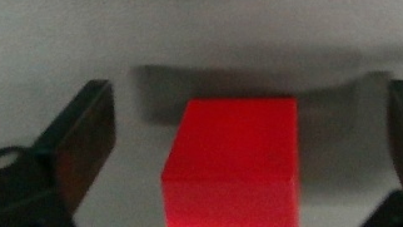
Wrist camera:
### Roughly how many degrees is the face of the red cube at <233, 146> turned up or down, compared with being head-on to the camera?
up by 50 deg

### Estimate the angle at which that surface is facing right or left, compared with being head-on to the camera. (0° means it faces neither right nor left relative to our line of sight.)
left by 6 deg

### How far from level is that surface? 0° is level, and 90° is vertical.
86 deg

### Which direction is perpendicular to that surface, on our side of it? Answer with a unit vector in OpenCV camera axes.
(-0.09, -0.80, -0.59)

